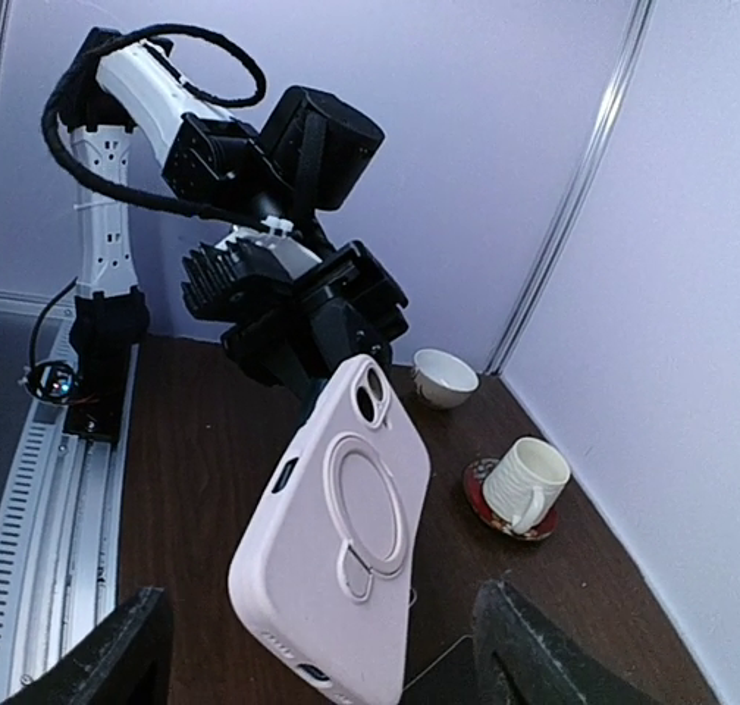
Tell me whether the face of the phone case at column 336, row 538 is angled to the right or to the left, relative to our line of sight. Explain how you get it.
Normal (right, down, forward): (0.83, -0.44, -0.34)
Result: right
